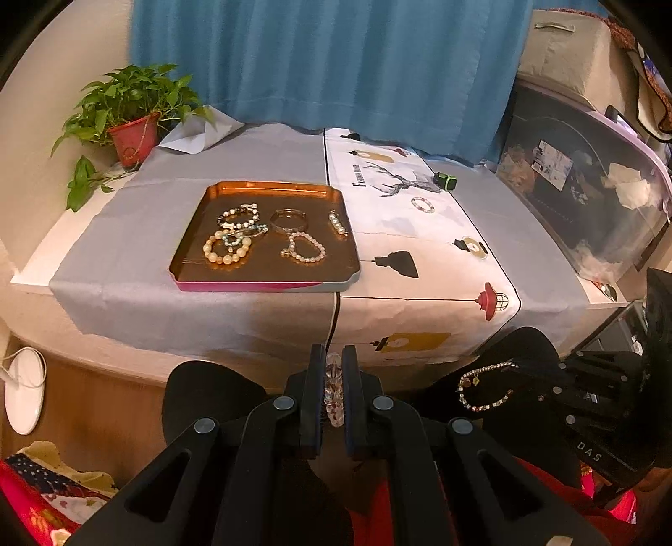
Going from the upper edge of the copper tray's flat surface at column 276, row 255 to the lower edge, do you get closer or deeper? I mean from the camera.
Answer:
closer
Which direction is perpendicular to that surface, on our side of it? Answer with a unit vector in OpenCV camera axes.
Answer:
(0.15, -0.68, -0.71)
